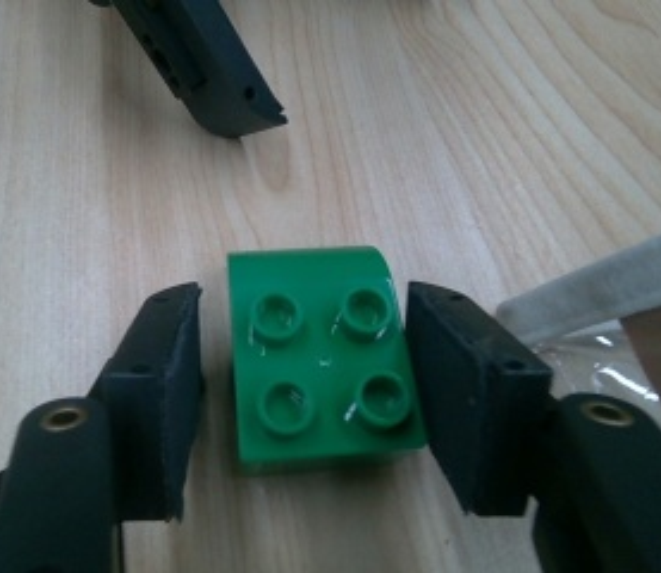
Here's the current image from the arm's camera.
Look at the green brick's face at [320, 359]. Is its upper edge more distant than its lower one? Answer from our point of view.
Yes

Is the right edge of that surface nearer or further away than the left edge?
Further away

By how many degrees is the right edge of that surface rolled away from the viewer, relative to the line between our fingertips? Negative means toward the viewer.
3

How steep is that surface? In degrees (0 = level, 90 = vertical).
1 degree

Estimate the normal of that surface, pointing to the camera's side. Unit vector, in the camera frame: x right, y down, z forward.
x=0.17, y=-0.47, z=-0.87

